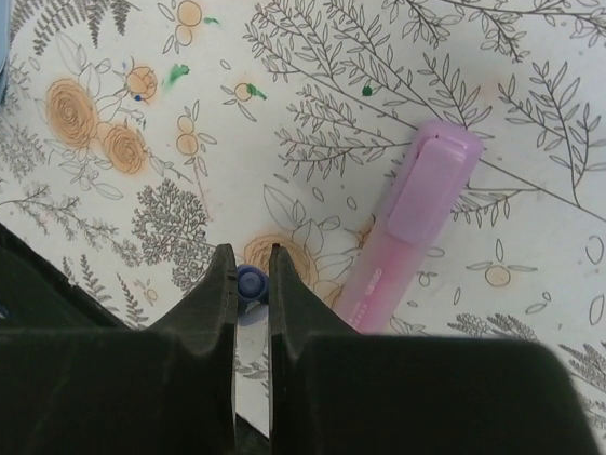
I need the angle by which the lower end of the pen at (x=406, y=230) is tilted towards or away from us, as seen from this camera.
Away by 27°
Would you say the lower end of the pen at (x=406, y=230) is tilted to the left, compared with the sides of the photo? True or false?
True
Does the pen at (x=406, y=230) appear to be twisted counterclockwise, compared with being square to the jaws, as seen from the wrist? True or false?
False
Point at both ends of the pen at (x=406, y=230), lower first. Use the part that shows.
(x=356, y=330) and (x=457, y=125)
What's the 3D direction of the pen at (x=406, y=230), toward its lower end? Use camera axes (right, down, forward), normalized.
(-0.29, 0.81, 0.51)
